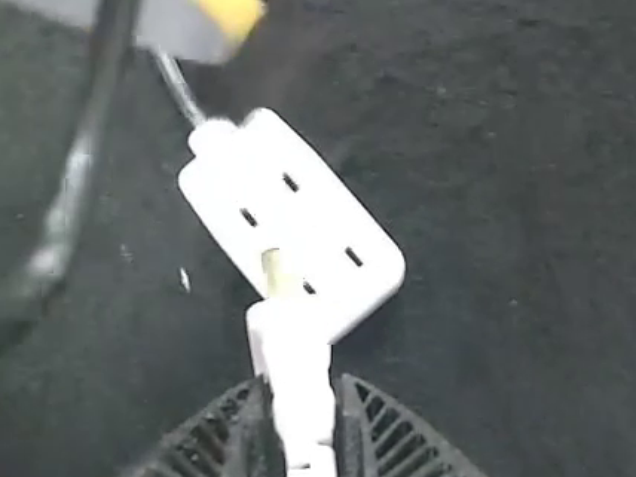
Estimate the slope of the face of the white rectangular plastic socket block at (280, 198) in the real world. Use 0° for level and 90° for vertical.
6 deg

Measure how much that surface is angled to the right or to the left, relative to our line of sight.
Left by 9 deg

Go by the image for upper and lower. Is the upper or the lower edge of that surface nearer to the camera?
Lower

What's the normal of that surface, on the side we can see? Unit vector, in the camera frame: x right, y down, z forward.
x=-0.09, y=-0.26, z=-0.96

